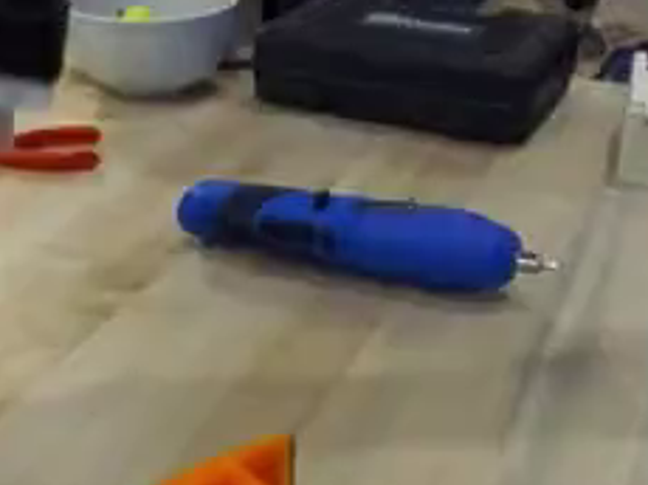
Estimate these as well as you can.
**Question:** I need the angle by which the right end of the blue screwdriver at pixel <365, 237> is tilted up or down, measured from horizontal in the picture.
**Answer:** 9 degrees down

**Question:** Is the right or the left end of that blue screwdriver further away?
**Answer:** Left

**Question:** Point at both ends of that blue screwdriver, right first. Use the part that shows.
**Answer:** <556, 267> and <178, 208>

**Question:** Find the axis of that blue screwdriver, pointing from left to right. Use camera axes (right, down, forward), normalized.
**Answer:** [0.93, 0.15, -0.32]

